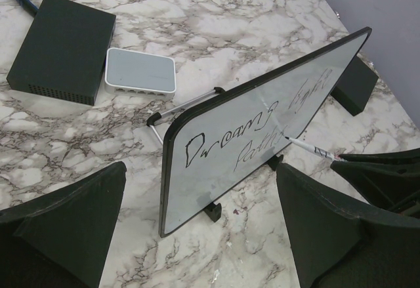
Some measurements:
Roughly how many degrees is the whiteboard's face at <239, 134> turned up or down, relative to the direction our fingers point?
Down by 9 degrees
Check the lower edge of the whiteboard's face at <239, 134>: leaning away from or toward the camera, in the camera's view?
Away from the camera
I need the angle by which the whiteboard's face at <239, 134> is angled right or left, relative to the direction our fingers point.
Right by 40 degrees
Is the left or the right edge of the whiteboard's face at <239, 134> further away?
The right edge
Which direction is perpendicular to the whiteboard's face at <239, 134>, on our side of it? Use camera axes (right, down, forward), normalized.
(0.64, 0.67, -0.38)
